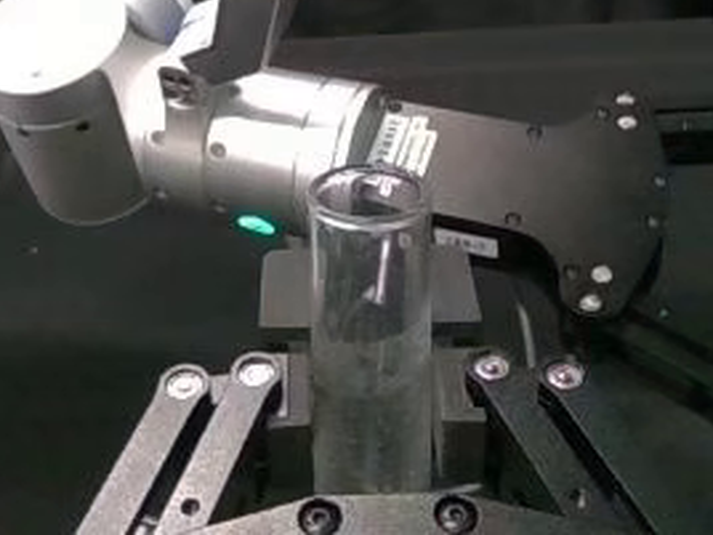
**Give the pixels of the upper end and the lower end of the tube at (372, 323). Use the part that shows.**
(373, 166) and (370, 497)

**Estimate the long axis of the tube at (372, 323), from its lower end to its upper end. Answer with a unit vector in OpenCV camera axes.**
[0.01, -0.94, -0.34]

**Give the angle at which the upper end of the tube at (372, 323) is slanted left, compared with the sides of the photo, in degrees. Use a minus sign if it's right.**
0

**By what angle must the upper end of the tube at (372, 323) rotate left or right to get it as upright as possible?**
turn it 7° left

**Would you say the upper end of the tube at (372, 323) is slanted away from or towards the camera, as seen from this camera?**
towards the camera

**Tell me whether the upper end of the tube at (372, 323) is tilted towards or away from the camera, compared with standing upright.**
away from the camera

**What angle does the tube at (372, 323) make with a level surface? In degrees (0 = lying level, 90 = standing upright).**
73°

